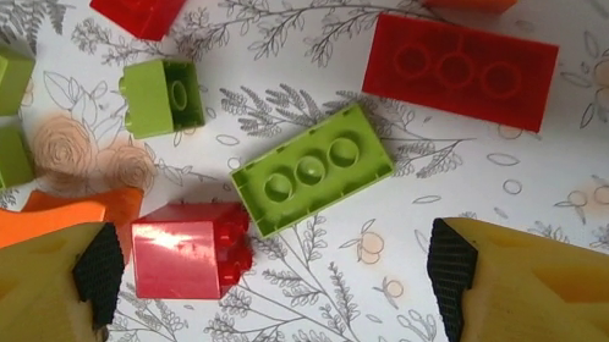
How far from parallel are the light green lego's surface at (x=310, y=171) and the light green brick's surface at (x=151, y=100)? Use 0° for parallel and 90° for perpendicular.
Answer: 0°
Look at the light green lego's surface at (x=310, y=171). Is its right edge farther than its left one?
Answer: No
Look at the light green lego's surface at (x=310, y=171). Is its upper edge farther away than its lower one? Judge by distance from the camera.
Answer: No
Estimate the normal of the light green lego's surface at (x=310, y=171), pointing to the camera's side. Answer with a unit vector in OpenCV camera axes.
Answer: x=-0.21, y=0.19, z=-0.96
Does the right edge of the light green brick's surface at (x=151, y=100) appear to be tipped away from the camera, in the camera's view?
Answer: No
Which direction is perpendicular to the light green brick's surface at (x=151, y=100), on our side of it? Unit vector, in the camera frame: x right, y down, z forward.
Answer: x=-0.22, y=0.18, z=-0.96
